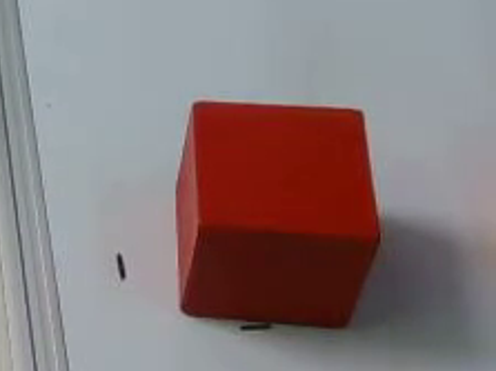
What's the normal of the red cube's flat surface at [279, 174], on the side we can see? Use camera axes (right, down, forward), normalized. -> (0.14, -0.62, -0.78)
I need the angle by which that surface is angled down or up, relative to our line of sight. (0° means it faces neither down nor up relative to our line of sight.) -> up by 39°
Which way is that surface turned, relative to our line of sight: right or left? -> right
